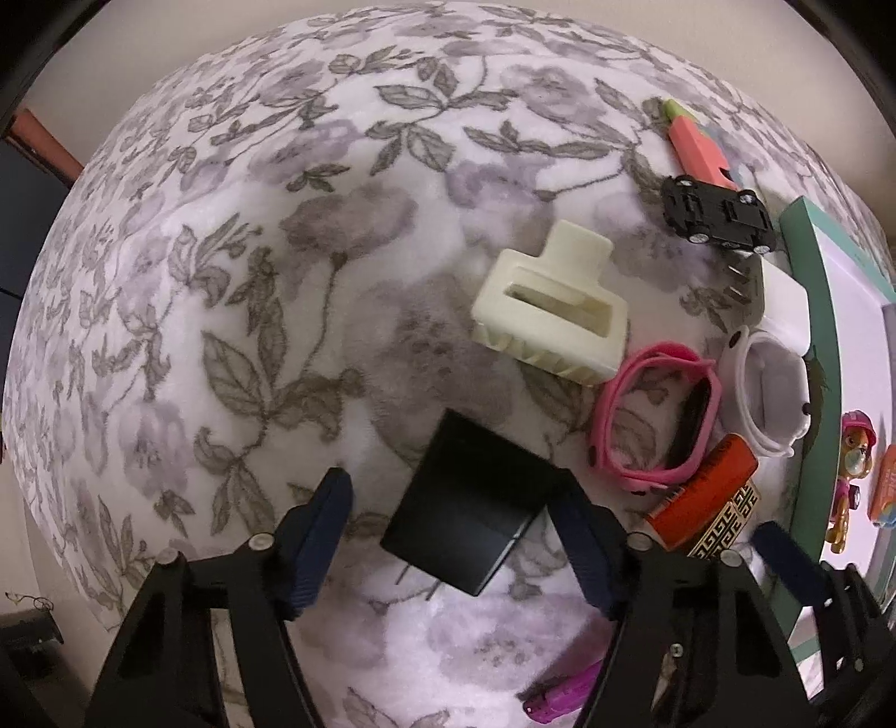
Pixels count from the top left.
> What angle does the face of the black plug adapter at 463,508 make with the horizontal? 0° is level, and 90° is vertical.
4°
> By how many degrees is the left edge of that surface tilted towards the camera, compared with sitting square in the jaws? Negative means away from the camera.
-7
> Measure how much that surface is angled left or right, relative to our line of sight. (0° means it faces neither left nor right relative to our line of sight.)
4° left
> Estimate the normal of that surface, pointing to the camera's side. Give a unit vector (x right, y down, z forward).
[-0.11, -0.16, -0.98]
